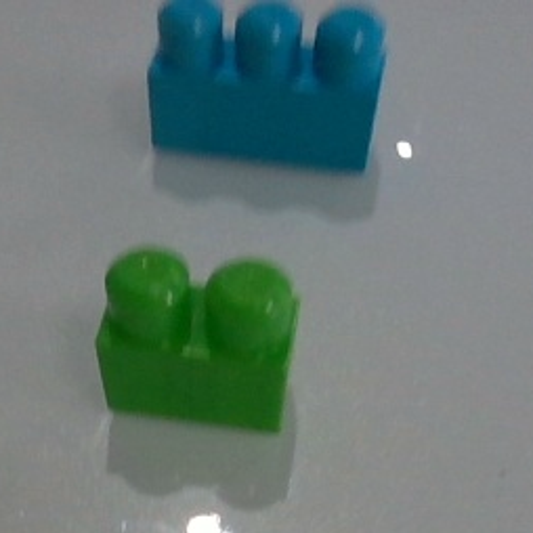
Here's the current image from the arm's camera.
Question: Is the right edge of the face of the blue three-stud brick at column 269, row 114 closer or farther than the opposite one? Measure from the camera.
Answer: closer

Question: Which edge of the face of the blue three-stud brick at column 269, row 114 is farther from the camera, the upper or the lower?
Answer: lower

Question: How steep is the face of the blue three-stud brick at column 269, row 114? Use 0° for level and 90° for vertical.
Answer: 85 degrees

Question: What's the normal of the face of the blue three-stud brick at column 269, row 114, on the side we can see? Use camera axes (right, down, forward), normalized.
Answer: x=-0.17, y=0.63, z=-0.76

